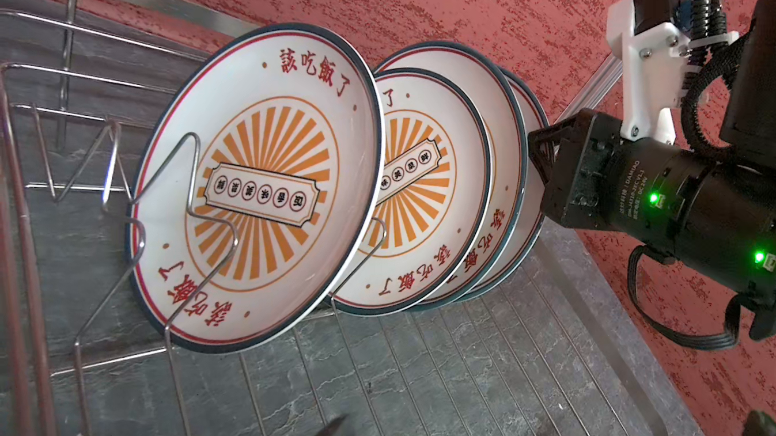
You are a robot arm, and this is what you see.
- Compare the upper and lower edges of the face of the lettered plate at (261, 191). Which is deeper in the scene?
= upper
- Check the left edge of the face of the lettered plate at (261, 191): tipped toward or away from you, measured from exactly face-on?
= away
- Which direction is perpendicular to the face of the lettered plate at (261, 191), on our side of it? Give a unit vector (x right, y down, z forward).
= (-0.58, -0.23, -0.78)
